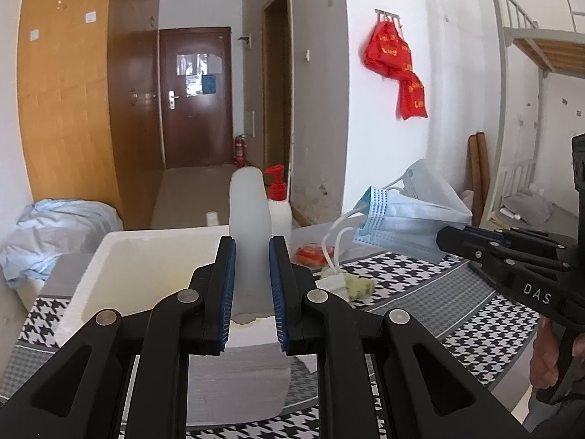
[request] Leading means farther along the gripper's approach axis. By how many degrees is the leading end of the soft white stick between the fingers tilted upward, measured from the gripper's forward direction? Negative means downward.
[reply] 36
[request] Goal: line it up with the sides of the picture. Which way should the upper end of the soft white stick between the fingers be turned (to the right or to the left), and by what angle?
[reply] turn it right by 3 degrees
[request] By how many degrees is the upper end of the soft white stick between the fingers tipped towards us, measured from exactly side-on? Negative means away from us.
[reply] -26
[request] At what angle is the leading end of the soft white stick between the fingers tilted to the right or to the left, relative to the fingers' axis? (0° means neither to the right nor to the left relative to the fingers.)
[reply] left by 3 degrees
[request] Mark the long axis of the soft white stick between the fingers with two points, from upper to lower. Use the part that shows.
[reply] (247,166) and (256,323)
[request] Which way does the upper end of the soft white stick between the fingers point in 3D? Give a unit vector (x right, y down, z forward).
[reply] (-0.13, -0.87, 0.47)
